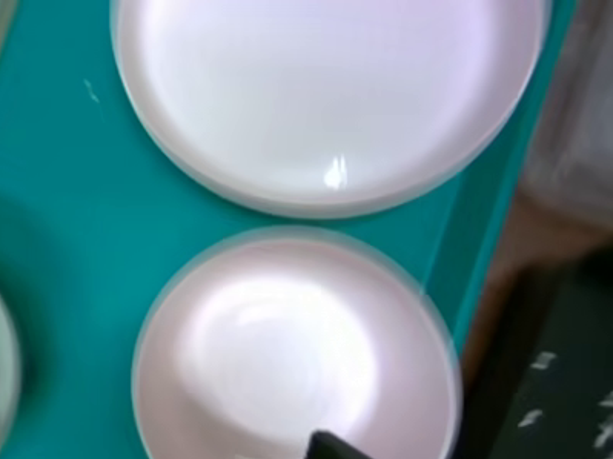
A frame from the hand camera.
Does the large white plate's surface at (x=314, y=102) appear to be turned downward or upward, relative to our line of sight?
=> upward
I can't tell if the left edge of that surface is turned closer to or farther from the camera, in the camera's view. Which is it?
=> closer to the camera
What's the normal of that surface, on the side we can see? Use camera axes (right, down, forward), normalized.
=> (0.19, -0.19, -0.96)
